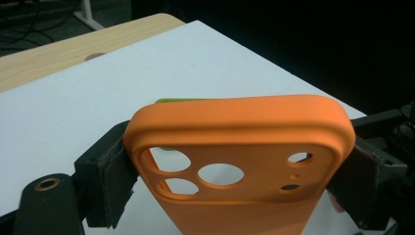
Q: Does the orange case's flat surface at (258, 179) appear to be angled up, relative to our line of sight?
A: Nope.
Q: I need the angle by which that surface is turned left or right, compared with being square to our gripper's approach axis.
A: 4° left.
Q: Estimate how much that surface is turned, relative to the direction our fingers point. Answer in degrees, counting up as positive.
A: -26
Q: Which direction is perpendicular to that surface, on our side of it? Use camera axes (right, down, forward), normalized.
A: x=-0.06, y=0.68, z=-0.73
